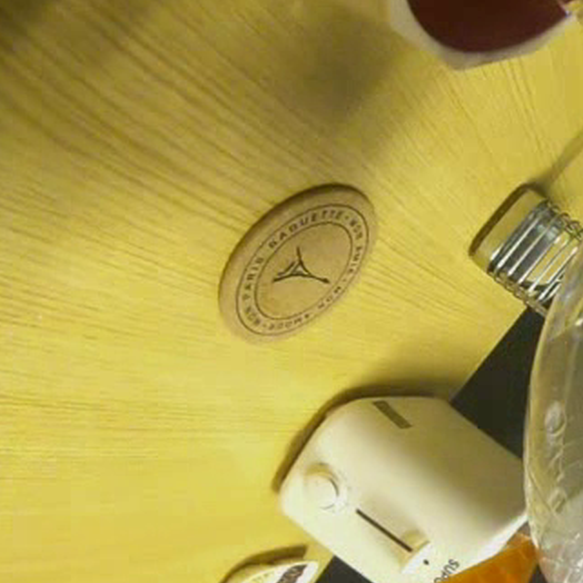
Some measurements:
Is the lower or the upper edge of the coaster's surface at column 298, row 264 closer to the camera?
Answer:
upper
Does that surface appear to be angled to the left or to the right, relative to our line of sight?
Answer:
right
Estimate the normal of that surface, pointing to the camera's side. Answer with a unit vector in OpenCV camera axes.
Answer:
(0.65, 0.47, -0.59)
